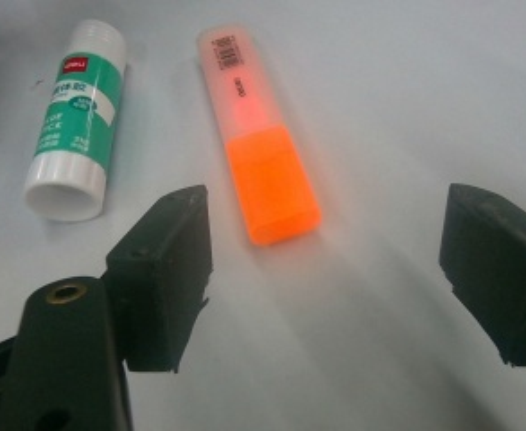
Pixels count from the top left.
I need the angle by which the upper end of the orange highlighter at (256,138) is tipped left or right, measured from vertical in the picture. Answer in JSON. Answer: {"direction": "left", "degrees": 18}
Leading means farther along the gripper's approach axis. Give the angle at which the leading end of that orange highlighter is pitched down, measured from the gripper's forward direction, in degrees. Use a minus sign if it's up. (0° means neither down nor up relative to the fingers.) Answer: -38
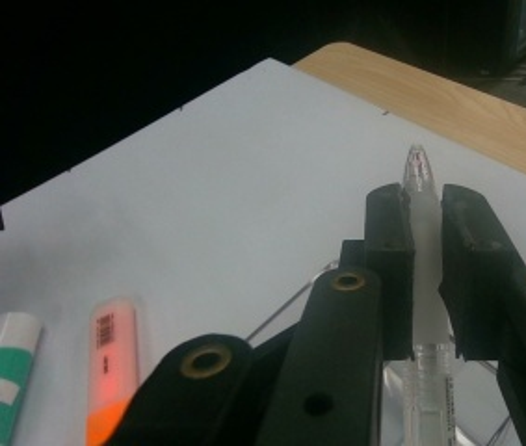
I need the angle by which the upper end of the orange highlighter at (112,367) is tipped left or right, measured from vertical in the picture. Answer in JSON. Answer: {"direction": "right", "degrees": 3}
